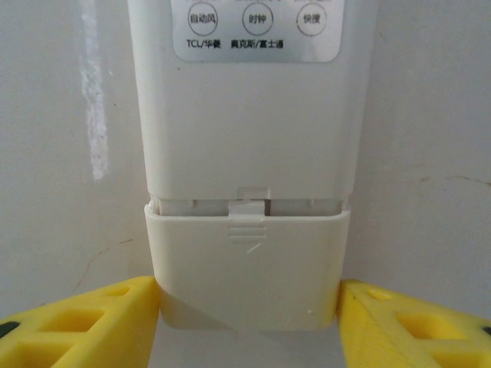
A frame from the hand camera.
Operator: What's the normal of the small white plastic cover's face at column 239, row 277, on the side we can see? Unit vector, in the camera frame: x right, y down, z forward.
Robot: (0.00, 0.33, -0.94)
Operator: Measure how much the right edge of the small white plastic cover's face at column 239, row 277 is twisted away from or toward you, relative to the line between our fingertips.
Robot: 0°
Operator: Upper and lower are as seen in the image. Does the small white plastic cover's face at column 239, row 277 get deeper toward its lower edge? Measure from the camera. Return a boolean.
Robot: true
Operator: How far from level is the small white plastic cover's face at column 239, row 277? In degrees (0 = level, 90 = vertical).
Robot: 3°
